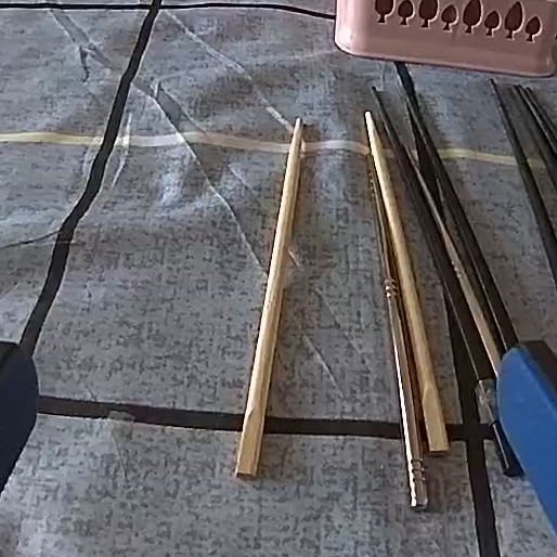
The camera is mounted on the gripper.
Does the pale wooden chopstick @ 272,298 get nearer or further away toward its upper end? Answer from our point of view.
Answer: Further away.
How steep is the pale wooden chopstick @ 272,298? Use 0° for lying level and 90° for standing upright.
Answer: 1°.
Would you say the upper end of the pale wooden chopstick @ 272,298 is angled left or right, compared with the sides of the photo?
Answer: Right.
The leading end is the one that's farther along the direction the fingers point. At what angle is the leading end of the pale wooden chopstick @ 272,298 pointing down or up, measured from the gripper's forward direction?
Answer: 24° up.
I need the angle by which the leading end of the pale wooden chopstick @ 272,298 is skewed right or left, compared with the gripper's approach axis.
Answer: 8° right.
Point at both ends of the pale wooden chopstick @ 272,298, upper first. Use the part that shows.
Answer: 300,118 and 244,477
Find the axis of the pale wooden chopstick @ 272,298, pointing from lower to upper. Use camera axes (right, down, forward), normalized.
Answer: (0.11, -0.74, 0.66)
